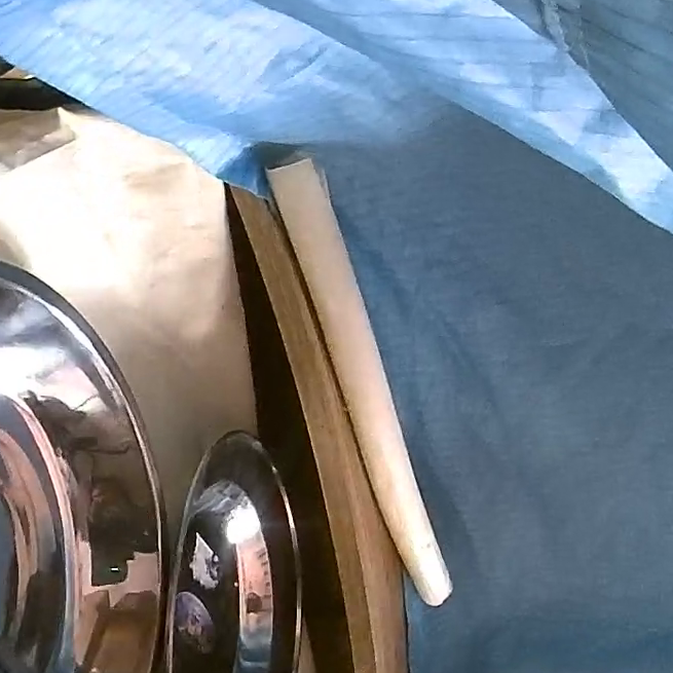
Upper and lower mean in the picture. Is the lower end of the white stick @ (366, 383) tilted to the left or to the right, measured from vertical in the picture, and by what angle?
18 degrees to the right.
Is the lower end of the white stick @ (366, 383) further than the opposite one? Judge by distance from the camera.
Yes.
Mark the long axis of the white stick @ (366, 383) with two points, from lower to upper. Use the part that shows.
(425, 608) and (278, 167)
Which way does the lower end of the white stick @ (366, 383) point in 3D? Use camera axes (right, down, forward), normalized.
x=0.33, y=0.86, z=0.39
